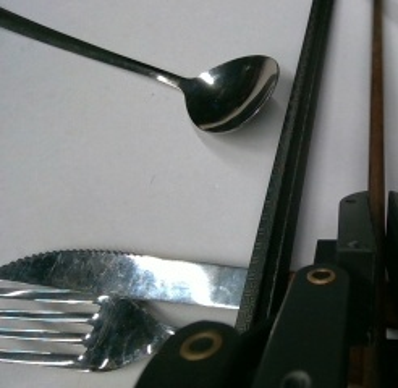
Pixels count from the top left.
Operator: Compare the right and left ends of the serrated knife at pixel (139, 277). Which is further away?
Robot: left
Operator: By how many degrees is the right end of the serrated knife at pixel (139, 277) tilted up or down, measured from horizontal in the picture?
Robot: down by 6°
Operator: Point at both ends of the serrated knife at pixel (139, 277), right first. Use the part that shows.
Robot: (244, 288) and (1, 264)
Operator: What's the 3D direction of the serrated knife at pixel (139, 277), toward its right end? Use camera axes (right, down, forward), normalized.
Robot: x=0.88, y=0.07, z=-0.48
